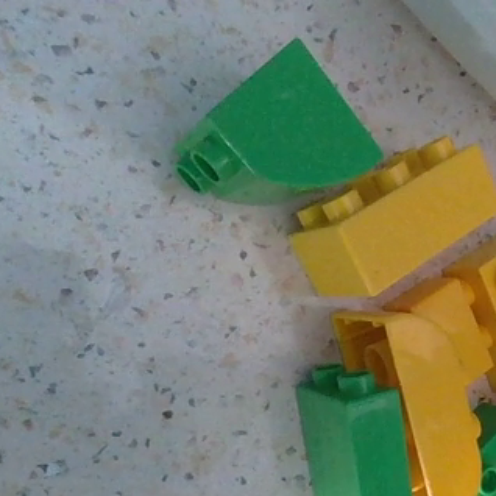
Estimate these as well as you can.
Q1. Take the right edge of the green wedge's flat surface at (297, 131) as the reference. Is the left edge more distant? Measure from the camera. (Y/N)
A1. N

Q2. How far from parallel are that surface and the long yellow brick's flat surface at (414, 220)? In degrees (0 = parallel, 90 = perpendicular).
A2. 1°.

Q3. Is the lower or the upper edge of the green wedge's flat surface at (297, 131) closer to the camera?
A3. Lower.

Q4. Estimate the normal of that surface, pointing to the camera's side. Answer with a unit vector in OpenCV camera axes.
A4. x=0.30, y=-0.07, z=-0.95

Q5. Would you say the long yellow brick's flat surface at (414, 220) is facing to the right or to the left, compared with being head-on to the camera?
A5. Right.

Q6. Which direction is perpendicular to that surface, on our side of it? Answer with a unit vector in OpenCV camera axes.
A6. x=0.31, y=-0.06, z=-0.95

